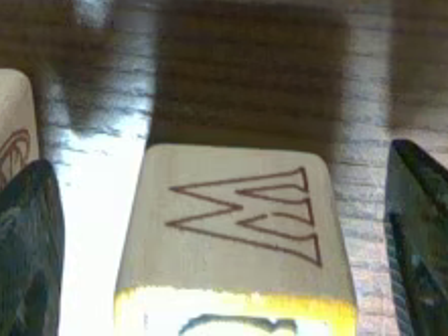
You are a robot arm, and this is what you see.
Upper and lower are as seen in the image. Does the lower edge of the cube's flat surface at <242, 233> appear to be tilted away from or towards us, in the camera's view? towards us
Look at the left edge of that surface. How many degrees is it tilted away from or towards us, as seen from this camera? 4 degrees towards us
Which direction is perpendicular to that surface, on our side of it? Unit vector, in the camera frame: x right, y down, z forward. x=0.03, y=-0.79, z=-0.61
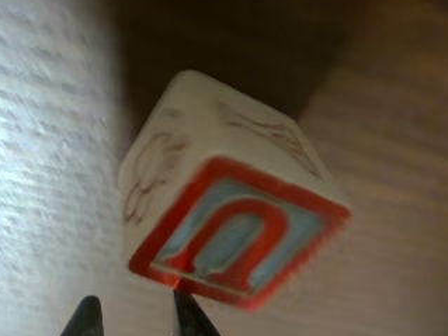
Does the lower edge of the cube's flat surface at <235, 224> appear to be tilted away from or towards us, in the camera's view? away from us
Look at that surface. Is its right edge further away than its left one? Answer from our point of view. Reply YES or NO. YES
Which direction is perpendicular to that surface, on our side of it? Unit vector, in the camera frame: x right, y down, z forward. x=0.27, y=0.50, z=-0.82
